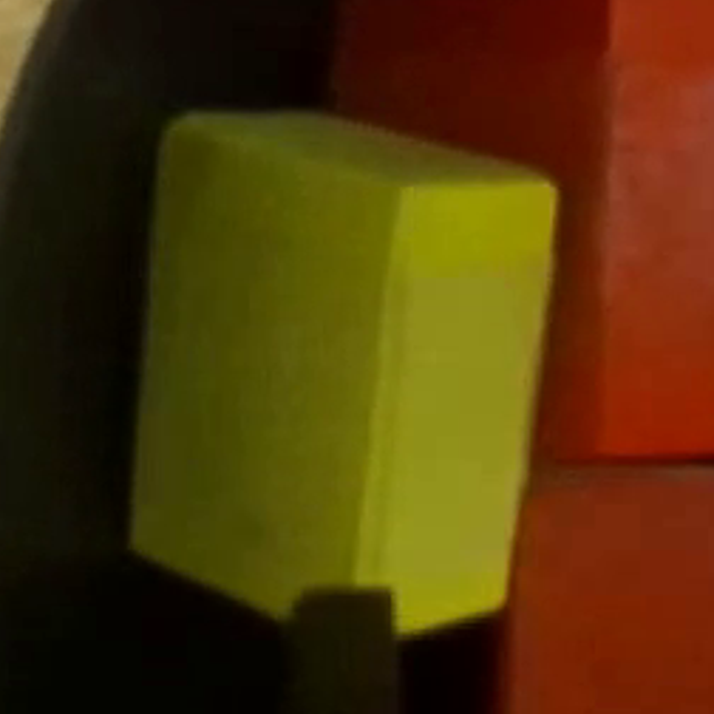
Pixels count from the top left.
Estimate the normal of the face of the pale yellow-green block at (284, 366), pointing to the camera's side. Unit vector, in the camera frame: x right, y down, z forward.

x=-0.67, y=0.06, z=-0.74

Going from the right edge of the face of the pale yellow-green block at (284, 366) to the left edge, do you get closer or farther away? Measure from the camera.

Farther away.

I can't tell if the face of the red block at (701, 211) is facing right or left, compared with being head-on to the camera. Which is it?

Right.

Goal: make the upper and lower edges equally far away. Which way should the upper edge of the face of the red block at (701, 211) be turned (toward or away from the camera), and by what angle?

Turn it 5° away from the camera.

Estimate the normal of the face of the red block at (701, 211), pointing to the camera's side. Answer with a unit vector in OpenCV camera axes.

x=0.38, y=0.13, z=-0.92

